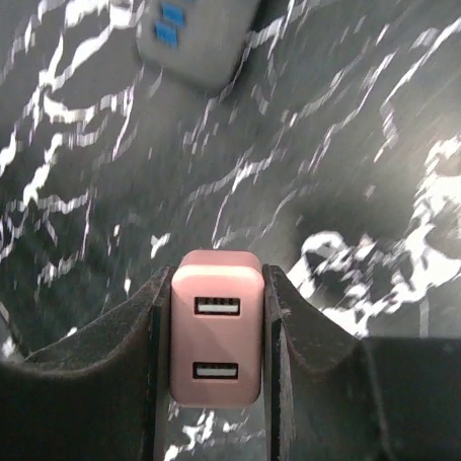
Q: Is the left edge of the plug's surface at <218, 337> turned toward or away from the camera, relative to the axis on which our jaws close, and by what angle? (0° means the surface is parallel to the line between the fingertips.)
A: 2 degrees away.
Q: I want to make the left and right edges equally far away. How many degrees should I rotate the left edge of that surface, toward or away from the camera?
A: Turn it 4 degrees toward the camera.
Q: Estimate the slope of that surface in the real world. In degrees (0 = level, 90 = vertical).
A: 20 degrees.
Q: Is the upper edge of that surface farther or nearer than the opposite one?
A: Nearer.
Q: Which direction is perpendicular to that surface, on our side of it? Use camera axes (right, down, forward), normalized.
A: [-0.05, 0.09, -1.00]
